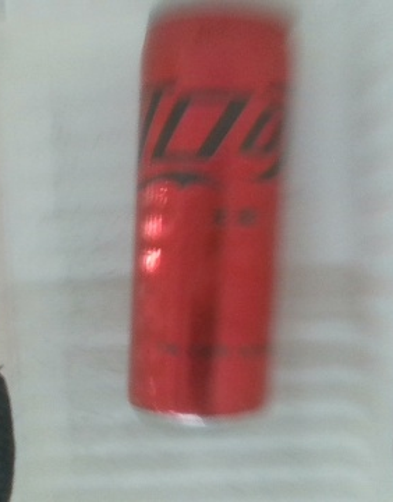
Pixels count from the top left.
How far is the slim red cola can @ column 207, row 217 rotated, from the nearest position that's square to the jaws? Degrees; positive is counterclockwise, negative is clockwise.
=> -5
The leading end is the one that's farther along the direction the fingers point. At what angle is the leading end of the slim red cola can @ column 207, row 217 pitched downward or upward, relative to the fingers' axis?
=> 71 deg upward
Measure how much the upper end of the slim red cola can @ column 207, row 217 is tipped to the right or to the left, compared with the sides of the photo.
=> 3 deg to the right
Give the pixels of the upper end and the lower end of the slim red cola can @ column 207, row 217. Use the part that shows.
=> column 220, row 3 and column 195, row 422
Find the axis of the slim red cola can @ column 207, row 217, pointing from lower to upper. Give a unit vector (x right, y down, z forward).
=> (0.06, -1.00, -0.03)
